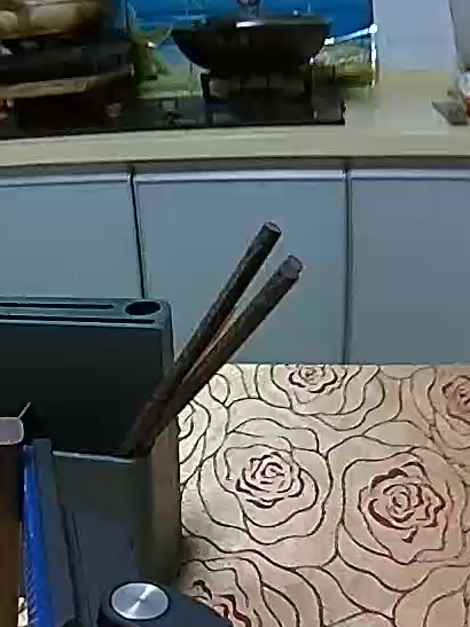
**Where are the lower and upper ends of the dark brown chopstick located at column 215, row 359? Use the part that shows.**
column 129, row 455 and column 298, row 259

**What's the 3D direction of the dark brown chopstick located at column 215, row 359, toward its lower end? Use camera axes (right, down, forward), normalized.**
x=-0.50, y=0.60, z=0.62

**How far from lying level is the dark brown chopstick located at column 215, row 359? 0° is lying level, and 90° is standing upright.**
53 degrees

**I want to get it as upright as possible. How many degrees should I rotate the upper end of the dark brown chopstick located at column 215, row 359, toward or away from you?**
turn it 24 degrees away from me

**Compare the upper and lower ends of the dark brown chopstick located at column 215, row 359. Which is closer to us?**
upper

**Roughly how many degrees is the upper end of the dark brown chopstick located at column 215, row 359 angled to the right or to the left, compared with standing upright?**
32 degrees right

